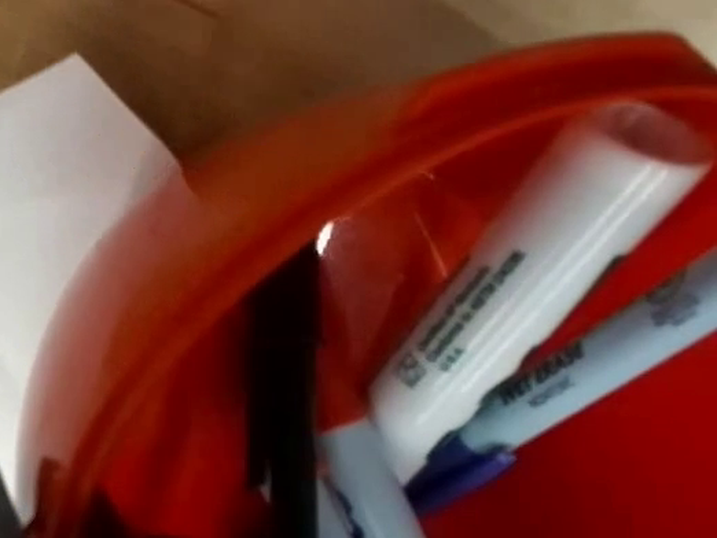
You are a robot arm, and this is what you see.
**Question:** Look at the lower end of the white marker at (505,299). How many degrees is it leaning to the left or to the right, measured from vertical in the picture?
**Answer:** 40 degrees left

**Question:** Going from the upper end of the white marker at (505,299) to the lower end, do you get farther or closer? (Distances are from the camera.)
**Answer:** farther

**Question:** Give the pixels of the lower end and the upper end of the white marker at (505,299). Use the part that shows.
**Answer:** (372,460) and (661,110)

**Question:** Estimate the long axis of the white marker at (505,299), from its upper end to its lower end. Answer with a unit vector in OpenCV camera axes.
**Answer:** x=-0.44, y=0.76, z=0.48

